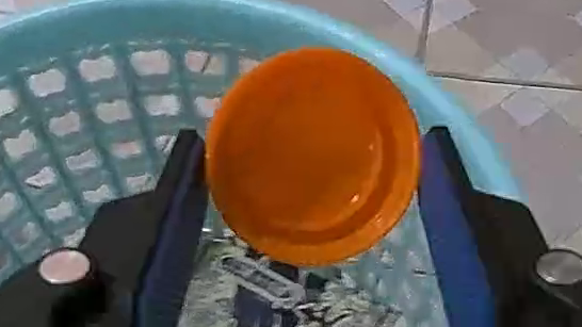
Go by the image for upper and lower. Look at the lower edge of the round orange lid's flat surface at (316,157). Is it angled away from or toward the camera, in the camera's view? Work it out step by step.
Normal (right, down, forward): [0.11, 0.20, -0.97]
Result: away from the camera

